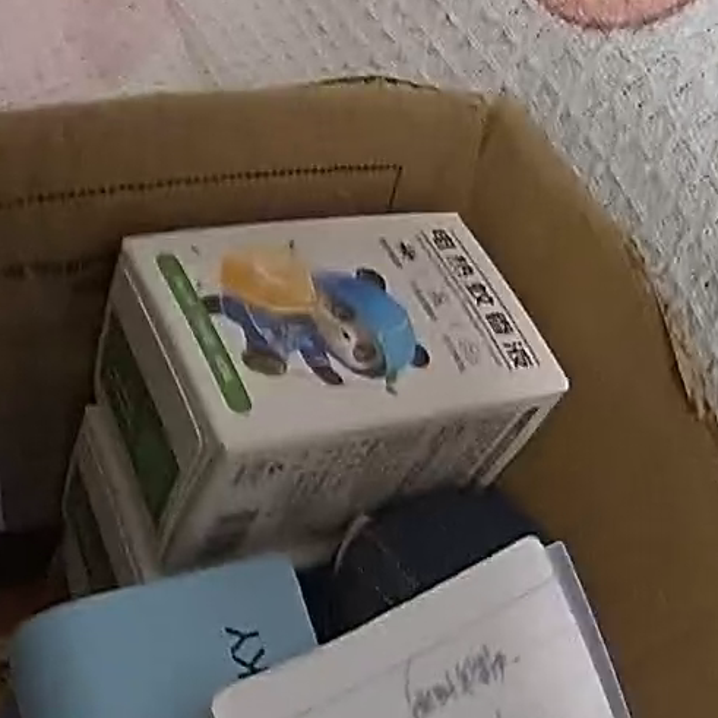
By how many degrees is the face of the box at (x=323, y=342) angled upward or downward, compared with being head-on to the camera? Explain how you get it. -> Normal (right, down, forward): [0.37, -0.59, -0.71]
Result: up by 40°
